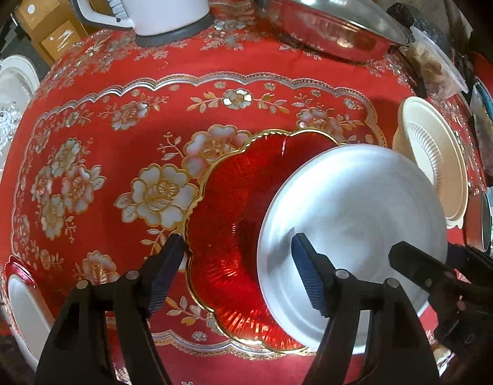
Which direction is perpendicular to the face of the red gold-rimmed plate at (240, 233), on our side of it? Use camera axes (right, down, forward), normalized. [0.01, -0.21, -0.98]
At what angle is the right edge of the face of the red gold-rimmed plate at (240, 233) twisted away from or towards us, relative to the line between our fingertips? 3° towards
